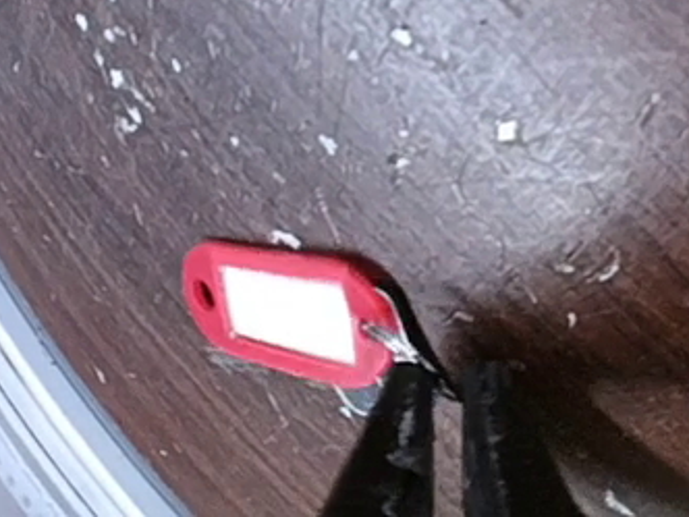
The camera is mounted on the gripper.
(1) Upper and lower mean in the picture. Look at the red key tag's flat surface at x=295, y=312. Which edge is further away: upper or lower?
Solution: lower
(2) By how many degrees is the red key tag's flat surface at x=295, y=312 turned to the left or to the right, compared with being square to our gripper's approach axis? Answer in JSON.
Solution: {"direction": "left", "degrees": 31}
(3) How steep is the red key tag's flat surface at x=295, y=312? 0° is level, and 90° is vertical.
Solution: 2°
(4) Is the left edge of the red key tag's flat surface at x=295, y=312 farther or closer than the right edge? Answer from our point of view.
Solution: farther
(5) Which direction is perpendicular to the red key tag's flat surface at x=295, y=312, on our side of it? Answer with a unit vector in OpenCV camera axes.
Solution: x=-0.61, y=0.39, z=-0.69
